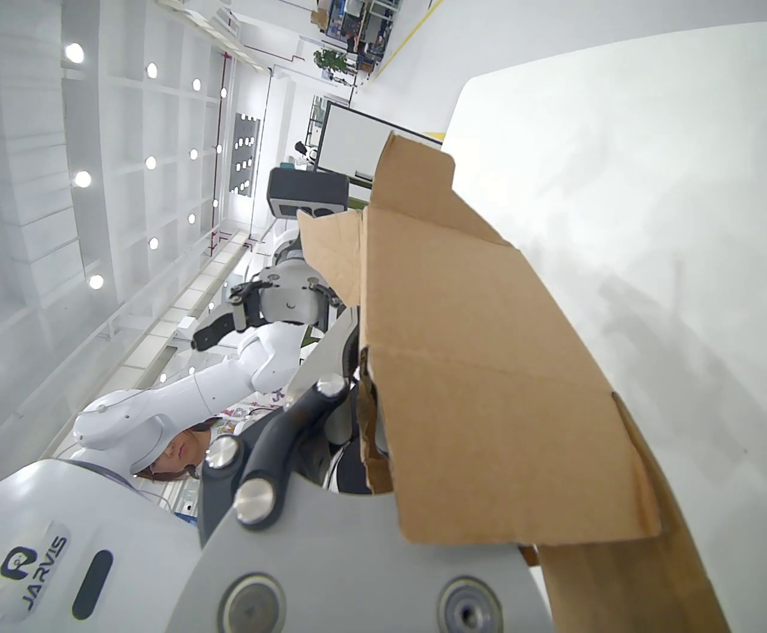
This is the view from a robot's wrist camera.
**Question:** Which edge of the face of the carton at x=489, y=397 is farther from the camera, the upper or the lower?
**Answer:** upper

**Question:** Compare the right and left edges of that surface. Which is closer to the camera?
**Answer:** left

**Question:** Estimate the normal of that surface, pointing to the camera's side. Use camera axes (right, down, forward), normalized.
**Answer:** x=0.30, y=-0.61, z=-0.74

